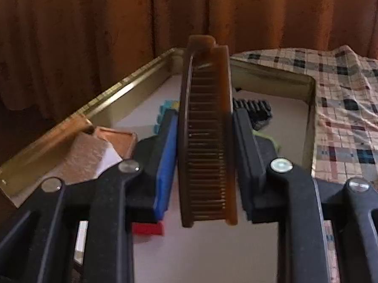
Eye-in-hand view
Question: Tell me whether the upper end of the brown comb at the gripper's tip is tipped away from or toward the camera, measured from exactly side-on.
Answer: away

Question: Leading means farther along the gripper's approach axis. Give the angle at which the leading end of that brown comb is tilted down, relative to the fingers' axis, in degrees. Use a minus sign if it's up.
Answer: -36

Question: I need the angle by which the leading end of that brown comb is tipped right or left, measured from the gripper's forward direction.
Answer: 0 deg

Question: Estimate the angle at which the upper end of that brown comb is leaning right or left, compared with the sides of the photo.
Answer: 0 deg

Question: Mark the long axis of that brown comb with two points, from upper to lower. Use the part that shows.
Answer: (205, 35) and (206, 227)

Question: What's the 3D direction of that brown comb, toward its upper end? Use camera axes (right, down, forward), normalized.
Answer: (0.03, -0.95, 0.32)

